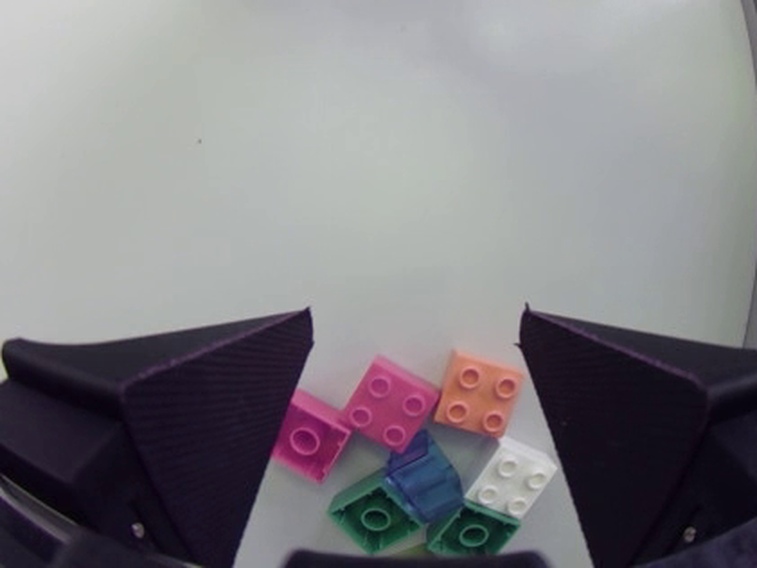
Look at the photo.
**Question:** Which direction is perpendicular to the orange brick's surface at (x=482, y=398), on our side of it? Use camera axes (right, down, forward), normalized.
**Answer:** (-0.12, -0.06, -0.99)

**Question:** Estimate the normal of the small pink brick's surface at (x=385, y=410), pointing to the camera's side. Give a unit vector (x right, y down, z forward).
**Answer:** (-0.08, -0.03, -1.00)

